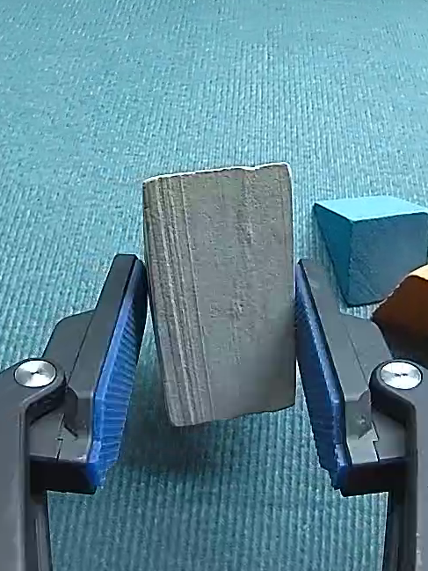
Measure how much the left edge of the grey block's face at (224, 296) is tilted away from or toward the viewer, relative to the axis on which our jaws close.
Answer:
9 deg toward
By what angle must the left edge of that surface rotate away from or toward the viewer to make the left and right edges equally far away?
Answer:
turn it 11 deg away from the viewer
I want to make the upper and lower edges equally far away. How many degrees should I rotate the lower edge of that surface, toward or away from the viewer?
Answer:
turn it 22 deg toward the viewer
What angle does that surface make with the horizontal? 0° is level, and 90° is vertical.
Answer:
46 deg
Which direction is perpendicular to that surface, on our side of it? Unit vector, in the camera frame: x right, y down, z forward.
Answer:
x=0.16, y=0.36, z=-0.92
